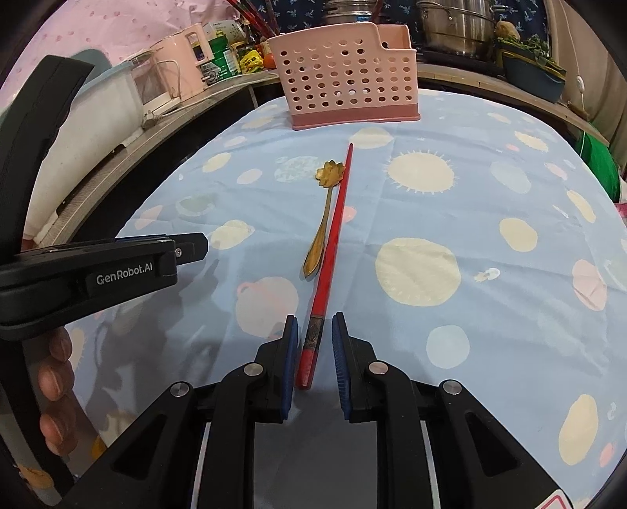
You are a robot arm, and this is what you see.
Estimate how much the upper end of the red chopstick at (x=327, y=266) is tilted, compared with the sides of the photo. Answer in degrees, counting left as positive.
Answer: -11
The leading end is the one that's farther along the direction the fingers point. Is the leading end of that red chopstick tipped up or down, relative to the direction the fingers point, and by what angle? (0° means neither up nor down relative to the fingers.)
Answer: 40 deg up
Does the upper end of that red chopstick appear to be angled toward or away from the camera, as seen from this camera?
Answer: Away
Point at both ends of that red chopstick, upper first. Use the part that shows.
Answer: (x=351, y=143) and (x=302, y=389)
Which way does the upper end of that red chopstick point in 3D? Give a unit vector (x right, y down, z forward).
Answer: (0.20, -0.78, 0.60)
